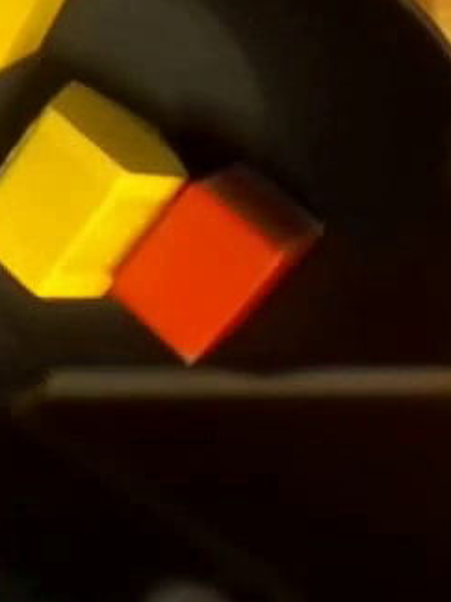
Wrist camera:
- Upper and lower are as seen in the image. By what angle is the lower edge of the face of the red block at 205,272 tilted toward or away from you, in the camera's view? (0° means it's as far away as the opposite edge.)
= away from me by 13 deg
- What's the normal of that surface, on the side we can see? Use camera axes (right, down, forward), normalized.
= (-0.17, 0.25, -0.95)
